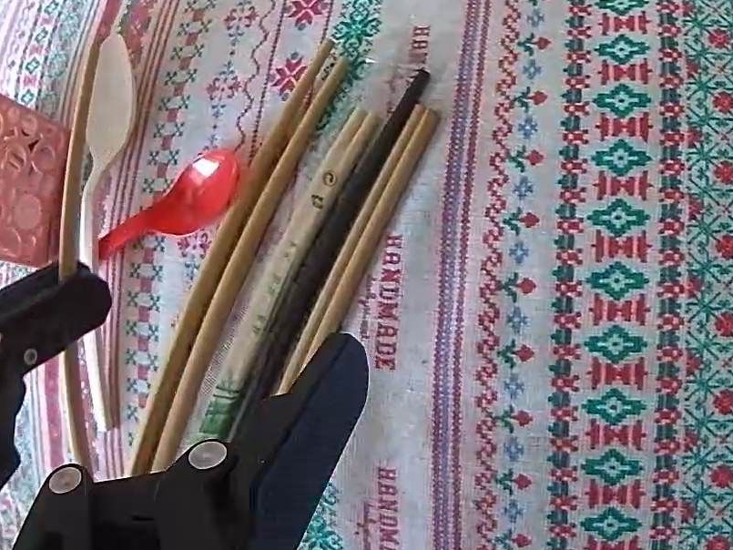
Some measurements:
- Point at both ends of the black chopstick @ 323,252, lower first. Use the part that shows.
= 235,440 and 427,70
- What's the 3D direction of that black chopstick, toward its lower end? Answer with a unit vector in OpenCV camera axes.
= [-0.47, 0.87, 0.12]
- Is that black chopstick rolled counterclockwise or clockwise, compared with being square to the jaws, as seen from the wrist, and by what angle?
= 30° clockwise
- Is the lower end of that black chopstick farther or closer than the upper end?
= farther
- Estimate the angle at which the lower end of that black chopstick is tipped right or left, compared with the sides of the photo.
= 27° left
